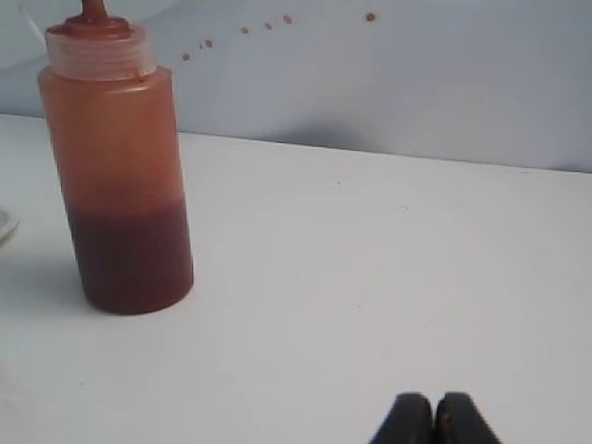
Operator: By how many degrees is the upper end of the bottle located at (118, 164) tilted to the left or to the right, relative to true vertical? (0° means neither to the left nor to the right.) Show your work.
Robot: Ends: upper (89, 0); lower (144, 312)
Axis, lower to upper (right, down, forward): x=-0.02, y=-0.90, z=-0.43
Up: x=0.00, y=-0.90, z=-0.44
Result: Left by 1°.
